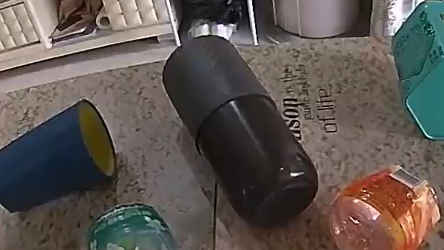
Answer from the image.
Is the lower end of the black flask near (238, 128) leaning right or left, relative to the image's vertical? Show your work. Ends: lower (291, 219); upper (187, 38)
Result: Right
